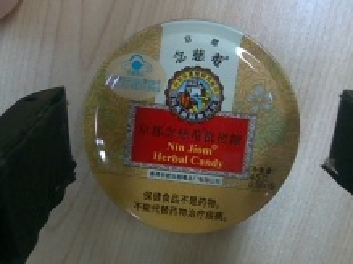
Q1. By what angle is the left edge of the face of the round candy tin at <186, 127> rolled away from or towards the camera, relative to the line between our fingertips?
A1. away by 2°

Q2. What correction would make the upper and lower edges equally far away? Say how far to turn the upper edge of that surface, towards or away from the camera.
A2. turn it away from the camera by 12°

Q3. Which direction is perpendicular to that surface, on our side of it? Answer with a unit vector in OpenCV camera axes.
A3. (-0.01, 0.21, -0.98)

